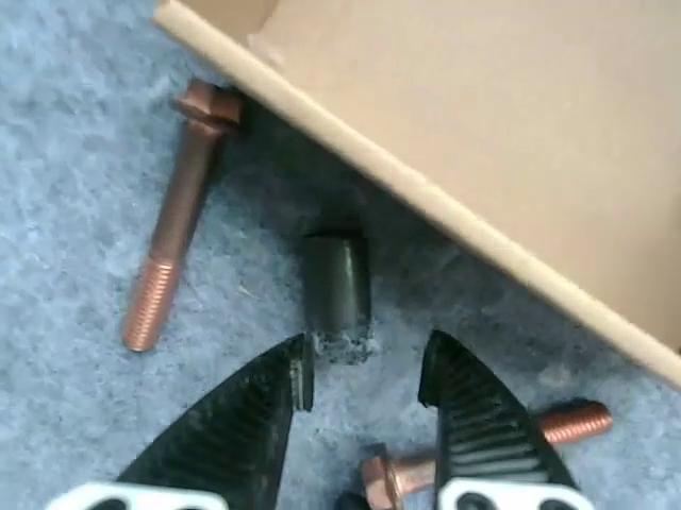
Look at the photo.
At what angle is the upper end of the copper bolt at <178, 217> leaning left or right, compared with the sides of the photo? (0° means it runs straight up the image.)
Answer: 16° right
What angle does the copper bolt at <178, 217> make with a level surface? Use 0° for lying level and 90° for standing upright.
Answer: 5°
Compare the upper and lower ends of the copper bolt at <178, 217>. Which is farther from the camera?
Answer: Lower
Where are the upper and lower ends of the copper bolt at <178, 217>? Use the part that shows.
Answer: <216, 86> and <138, 351>
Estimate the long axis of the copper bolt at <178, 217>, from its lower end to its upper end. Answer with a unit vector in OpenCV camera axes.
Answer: (0.35, -0.90, -0.24)
